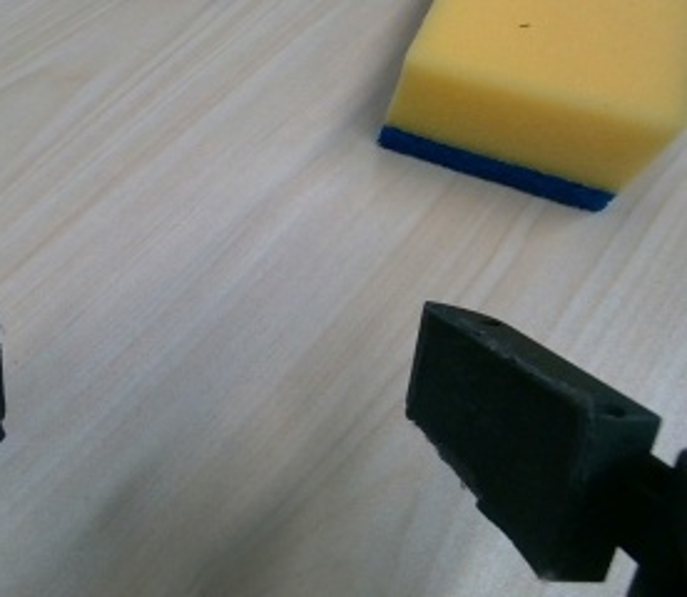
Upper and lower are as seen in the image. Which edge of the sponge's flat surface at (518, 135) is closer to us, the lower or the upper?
the upper edge
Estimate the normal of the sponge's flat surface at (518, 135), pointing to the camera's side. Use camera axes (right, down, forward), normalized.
(-0.33, 0.78, -0.53)
